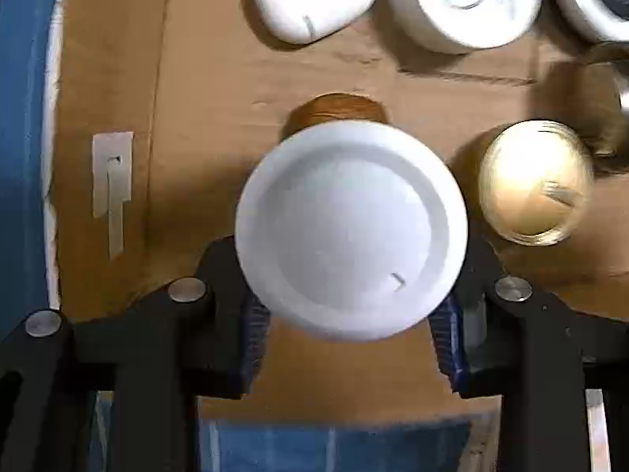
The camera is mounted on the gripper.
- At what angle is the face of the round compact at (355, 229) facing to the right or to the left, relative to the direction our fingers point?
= 0 deg
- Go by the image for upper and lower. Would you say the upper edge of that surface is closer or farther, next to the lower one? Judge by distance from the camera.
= closer
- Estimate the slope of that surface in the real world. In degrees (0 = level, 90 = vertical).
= 9 deg
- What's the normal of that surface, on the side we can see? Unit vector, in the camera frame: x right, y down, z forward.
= x=-0.05, y=0.16, z=-0.99
